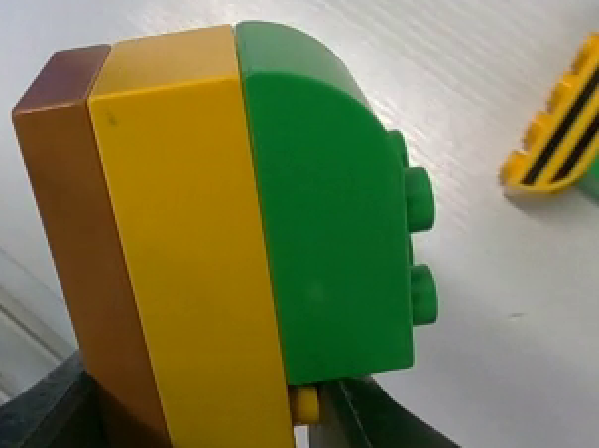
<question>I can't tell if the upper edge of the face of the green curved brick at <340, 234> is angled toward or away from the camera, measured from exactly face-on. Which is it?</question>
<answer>toward</answer>
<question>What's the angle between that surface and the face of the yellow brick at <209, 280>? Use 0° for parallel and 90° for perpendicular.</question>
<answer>3°</answer>
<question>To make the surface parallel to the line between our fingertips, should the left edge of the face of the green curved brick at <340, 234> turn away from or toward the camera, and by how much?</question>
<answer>turn it 4° away from the camera</answer>
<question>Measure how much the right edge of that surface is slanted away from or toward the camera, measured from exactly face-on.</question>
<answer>11° away</answer>
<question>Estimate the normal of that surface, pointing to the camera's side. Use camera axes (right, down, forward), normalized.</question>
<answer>[0.13, 0.43, -0.89]</answer>
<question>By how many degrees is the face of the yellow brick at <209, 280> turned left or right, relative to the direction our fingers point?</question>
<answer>2° right</answer>
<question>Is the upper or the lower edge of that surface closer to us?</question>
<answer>upper</answer>
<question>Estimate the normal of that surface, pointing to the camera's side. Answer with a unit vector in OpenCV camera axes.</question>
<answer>[0.08, 0.43, -0.90]</answer>
